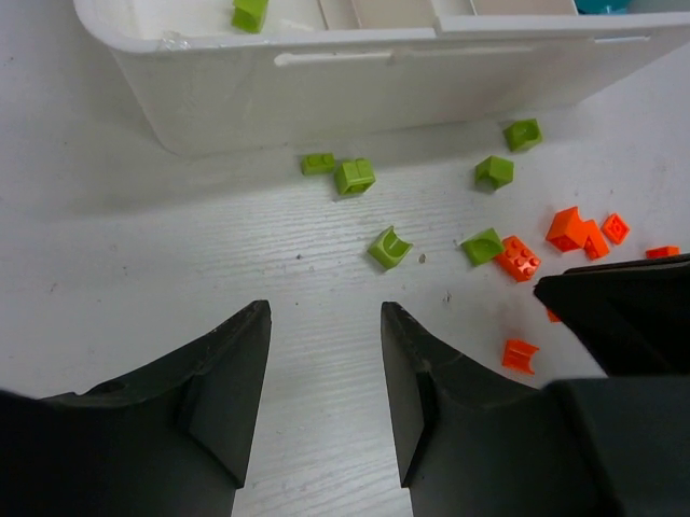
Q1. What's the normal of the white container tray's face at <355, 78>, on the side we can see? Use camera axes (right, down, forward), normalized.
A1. [0.25, 0.97, -0.05]

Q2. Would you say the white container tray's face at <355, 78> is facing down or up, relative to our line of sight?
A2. Down

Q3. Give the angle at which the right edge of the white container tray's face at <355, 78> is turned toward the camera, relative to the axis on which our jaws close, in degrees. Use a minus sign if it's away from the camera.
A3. -14

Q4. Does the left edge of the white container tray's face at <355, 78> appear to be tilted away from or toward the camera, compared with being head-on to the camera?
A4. Toward the camera

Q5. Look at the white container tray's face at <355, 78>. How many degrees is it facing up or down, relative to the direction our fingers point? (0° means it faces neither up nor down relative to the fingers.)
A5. 37 degrees down

